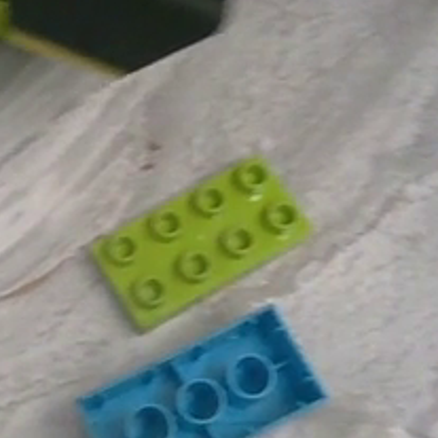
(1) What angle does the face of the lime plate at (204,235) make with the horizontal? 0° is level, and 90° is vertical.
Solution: 1°
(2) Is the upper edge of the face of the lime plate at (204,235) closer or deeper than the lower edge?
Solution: deeper
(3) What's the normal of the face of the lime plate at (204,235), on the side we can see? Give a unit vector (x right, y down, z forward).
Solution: (0.13, -0.40, -0.91)
